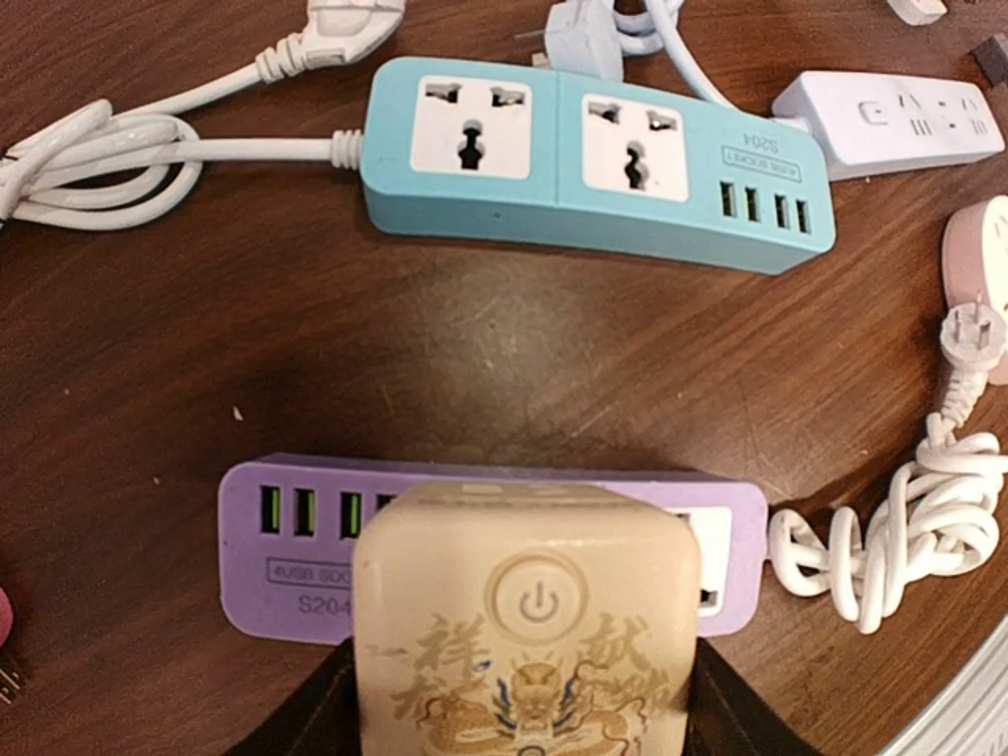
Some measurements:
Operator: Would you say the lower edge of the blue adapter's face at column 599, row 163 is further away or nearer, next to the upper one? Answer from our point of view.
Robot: Nearer
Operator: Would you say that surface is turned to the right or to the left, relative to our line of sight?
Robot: To the right
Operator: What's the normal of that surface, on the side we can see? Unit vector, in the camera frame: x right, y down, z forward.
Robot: x=0.14, y=-0.07, z=-0.99
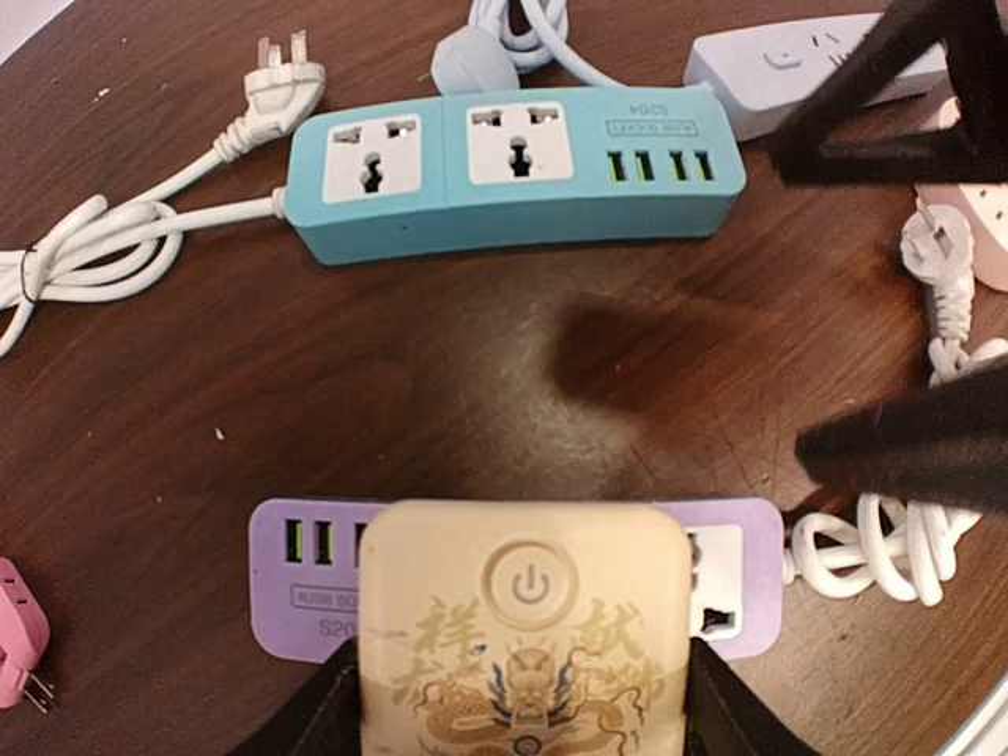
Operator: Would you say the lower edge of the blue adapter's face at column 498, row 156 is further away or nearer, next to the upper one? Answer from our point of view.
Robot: Nearer
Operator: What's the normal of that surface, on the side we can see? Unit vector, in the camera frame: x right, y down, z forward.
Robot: x=-0.03, y=-0.21, z=-0.98
